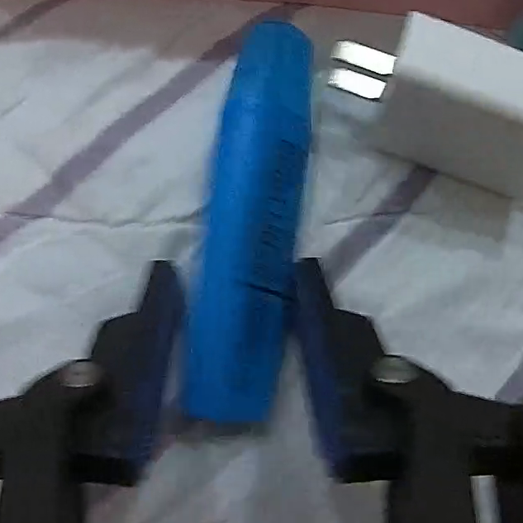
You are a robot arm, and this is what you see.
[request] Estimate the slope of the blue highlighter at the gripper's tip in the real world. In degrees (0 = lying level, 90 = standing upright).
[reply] 6 degrees.
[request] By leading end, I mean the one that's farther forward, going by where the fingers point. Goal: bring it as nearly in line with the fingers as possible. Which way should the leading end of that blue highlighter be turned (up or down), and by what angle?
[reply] Turn it 54 degrees down.
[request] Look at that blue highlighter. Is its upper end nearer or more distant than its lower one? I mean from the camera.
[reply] More distant.
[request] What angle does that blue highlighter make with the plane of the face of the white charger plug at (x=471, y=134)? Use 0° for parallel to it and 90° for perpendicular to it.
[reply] 71 degrees.
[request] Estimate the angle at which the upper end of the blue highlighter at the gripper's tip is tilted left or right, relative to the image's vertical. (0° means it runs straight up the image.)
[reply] 8 degrees right.
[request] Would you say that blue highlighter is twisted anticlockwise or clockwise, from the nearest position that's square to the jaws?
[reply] Clockwise.
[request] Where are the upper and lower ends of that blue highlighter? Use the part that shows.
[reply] (x=278, y=21) and (x=219, y=424)
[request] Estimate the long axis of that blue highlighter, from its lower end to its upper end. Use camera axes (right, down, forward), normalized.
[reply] x=0.13, y=-0.98, z=0.15
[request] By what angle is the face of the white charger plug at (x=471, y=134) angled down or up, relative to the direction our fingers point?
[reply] 40 degrees down.
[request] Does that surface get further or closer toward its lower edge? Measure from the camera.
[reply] Further.
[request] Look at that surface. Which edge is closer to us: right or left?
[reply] Right.
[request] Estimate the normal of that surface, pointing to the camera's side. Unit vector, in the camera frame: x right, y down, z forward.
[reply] x=-0.36, y=0.86, z=-0.37
